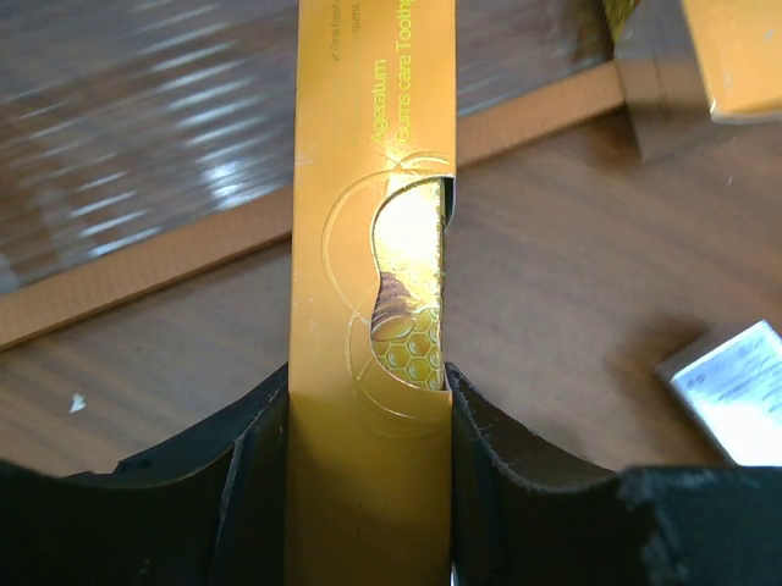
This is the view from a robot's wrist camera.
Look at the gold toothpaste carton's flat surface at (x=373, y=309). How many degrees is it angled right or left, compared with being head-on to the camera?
Left by 8 degrees
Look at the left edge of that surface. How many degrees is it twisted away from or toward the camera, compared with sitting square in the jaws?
Away by 6 degrees
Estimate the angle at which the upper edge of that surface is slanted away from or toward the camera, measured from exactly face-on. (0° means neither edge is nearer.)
Away by 3 degrees
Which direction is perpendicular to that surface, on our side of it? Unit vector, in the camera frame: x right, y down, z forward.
x=-0.10, y=-0.08, z=-0.99
